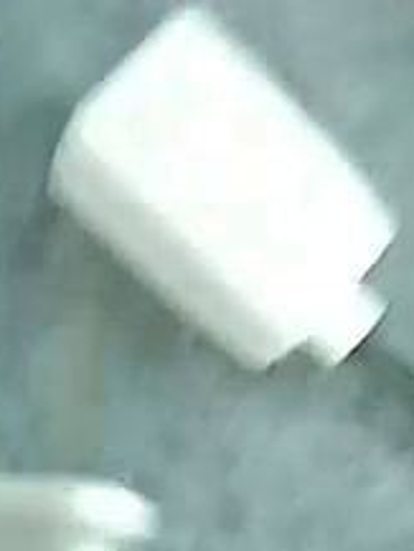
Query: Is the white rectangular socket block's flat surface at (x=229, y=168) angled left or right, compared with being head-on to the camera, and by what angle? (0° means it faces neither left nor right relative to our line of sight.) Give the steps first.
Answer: Normal (right, down, forward): x=0.33, y=-0.35, z=-0.88
Result: right by 22°
